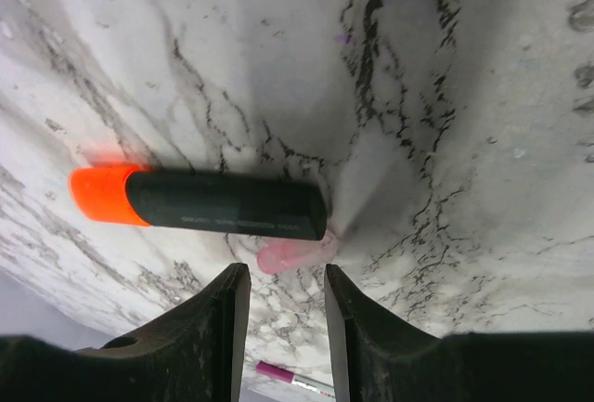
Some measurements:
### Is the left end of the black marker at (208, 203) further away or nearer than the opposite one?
further away

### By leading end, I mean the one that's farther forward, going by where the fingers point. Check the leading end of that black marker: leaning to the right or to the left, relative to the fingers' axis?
left

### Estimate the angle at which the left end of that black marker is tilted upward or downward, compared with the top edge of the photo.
7 degrees up

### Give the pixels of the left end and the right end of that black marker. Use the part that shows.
(68, 187) and (327, 217)

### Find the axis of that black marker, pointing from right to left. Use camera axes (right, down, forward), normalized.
[-0.94, -0.10, 0.33]

